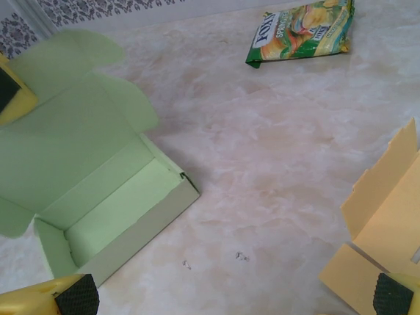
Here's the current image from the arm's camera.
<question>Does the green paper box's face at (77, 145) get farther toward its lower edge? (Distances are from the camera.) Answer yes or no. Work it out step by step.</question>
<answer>Normal (right, down, forward): x=0.60, y=0.54, z=-0.59
Result: Yes</answer>
